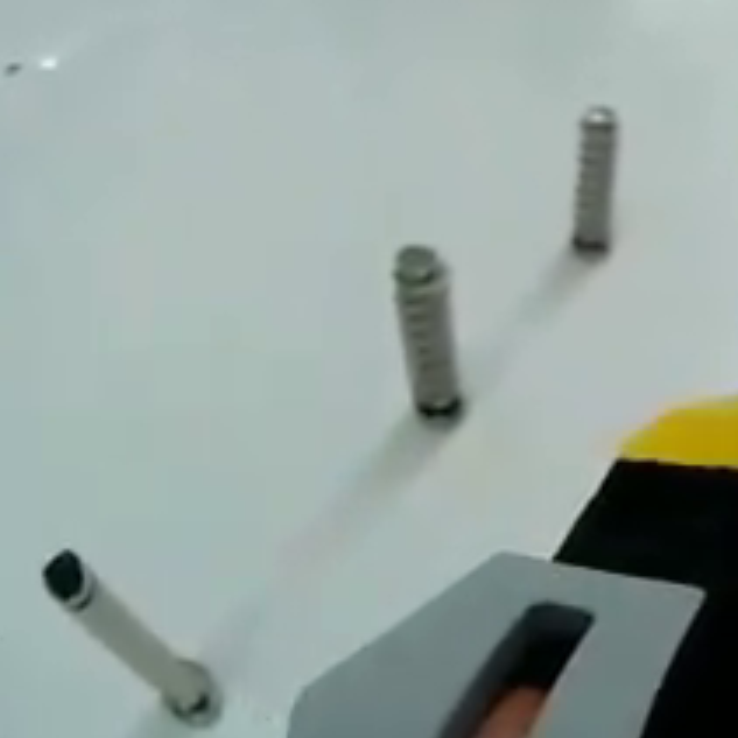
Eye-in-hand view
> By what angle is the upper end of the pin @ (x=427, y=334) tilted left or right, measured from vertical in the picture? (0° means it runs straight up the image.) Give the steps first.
Ends: upper (x=419, y=246); lower (x=440, y=422)
Result: 7° left
